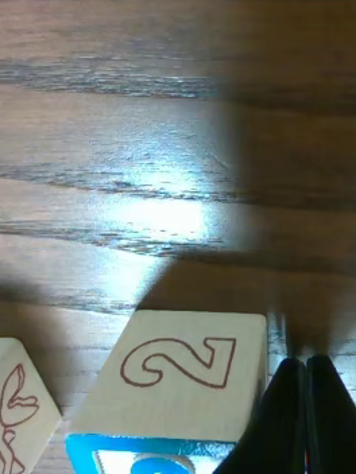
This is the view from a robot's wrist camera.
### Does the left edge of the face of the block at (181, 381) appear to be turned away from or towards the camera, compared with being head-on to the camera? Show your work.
Normal (right, down, forward): x=-0.16, y=-0.80, z=-0.58
Result: away

